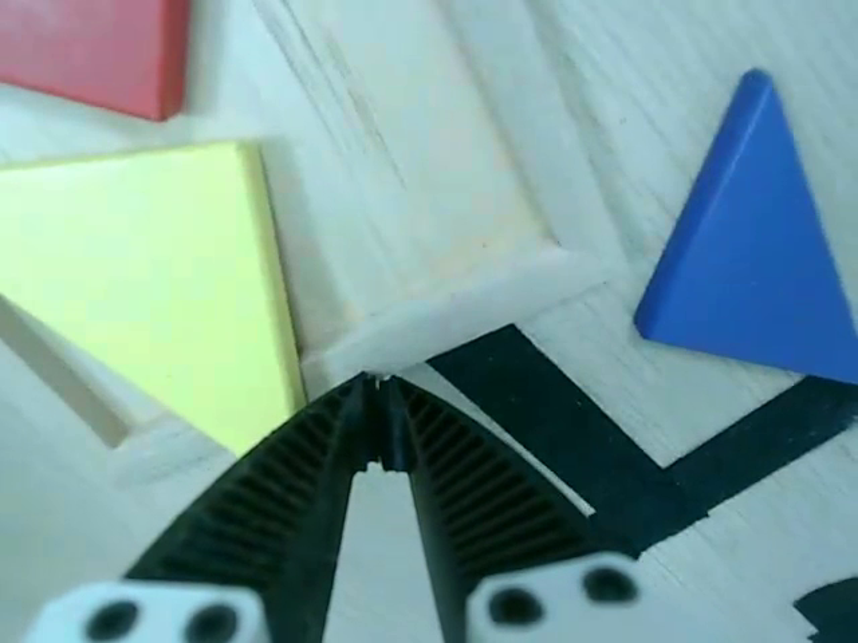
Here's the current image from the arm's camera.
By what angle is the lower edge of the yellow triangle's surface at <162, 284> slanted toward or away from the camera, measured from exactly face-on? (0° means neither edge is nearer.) 27 degrees away
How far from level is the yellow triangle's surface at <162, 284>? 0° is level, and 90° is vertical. 3 degrees
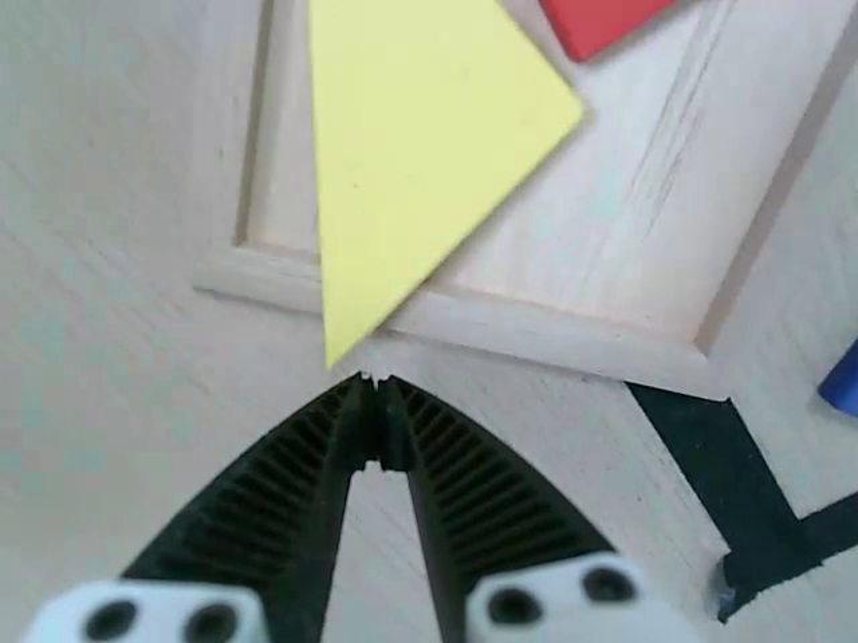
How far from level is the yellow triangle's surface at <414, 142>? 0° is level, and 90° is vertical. 2 degrees
